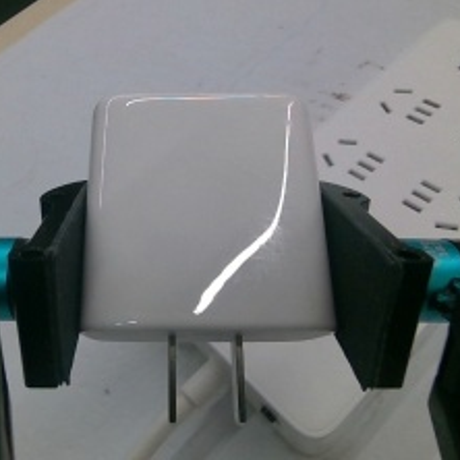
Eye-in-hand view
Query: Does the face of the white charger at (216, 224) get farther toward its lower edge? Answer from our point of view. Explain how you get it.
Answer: Normal (right, down, forward): [0.09, -0.28, -0.96]
Result: no
